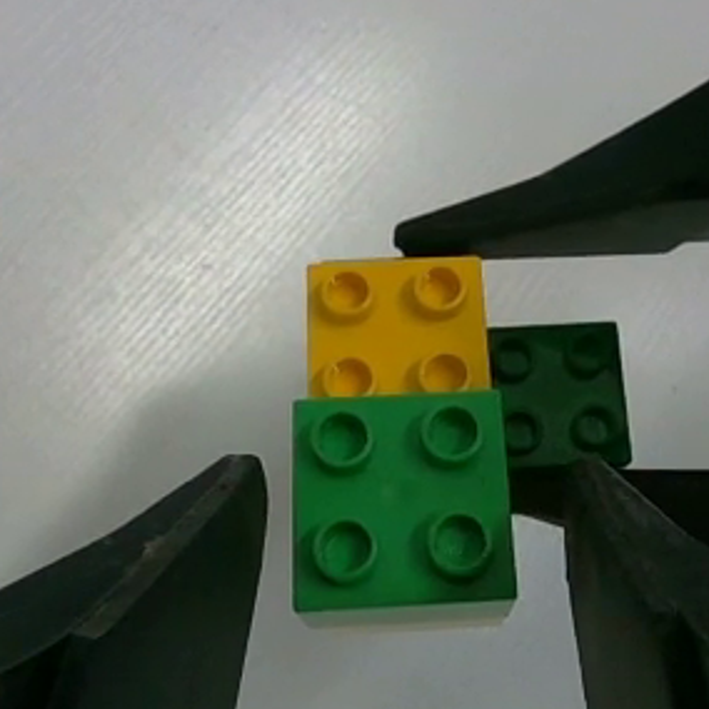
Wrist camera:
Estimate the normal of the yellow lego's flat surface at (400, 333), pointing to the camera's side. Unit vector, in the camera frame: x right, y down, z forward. x=-0.05, y=-0.33, z=-0.94
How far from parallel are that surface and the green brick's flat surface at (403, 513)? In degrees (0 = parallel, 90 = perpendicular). 2°.
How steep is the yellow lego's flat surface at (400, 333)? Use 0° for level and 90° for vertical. 24°.
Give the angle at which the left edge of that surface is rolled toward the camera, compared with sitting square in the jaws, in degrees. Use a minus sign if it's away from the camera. 3
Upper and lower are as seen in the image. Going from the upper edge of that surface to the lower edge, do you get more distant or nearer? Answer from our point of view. Nearer.
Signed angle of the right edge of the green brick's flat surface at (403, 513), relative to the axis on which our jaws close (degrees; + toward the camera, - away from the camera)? -4
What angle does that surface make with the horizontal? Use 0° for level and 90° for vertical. 23°.
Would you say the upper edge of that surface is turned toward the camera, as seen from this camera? No.
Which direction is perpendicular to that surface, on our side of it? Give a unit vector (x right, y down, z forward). x=-0.02, y=-0.32, z=-0.95
